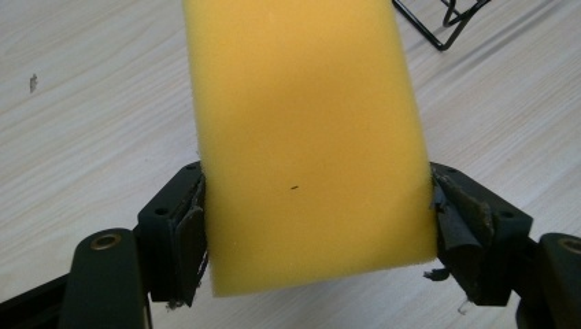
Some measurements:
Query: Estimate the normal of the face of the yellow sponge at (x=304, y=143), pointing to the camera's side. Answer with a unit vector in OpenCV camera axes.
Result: (-0.02, -0.12, -0.99)
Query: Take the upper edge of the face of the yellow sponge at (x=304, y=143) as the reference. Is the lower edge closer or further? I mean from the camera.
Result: closer
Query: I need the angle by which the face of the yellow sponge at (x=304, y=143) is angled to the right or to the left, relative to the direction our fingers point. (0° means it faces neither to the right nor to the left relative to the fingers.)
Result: to the left by 1 degree
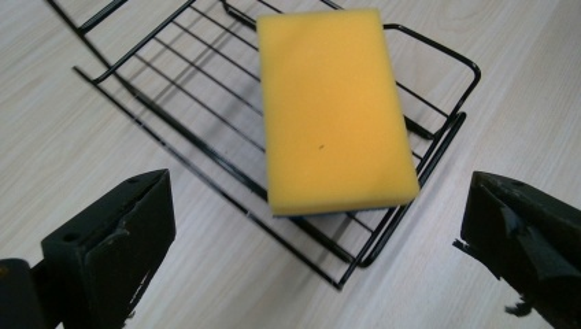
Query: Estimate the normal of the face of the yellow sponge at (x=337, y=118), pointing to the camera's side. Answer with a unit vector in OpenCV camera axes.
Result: (0.00, -0.33, -0.95)
